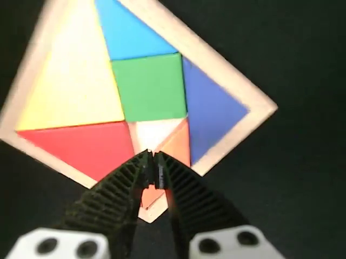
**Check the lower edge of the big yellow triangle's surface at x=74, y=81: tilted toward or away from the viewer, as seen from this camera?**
Away from the viewer.

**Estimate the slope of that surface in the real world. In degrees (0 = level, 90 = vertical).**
2 deg.

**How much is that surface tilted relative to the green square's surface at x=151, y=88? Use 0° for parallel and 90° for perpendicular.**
1 deg.

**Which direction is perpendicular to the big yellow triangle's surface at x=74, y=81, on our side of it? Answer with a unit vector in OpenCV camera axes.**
(-0.03, 0.42, -0.91)

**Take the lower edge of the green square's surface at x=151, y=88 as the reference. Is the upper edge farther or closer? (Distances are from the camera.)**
Closer.

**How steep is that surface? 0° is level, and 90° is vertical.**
2 deg.

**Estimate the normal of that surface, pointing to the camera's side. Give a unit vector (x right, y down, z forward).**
(-0.04, 0.42, -0.91)

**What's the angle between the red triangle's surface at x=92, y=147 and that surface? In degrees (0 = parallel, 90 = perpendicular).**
3 deg.

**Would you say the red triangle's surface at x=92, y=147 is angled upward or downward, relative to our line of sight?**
Downward.

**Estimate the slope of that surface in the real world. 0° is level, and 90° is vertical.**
2 deg.

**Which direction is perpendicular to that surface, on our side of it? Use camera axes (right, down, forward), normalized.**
(-0.04, 0.46, -0.89)

